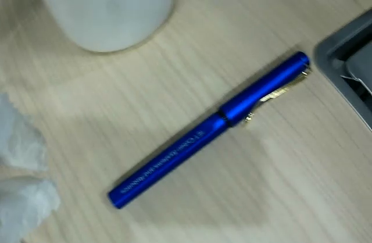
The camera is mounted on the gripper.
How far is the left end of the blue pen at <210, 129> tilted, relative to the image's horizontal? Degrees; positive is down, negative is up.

37

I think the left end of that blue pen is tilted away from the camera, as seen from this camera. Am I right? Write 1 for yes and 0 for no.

0

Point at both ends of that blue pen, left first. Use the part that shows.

<112, 203> and <308, 57>

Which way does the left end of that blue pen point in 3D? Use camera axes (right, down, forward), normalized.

[-0.80, 0.58, -0.13]

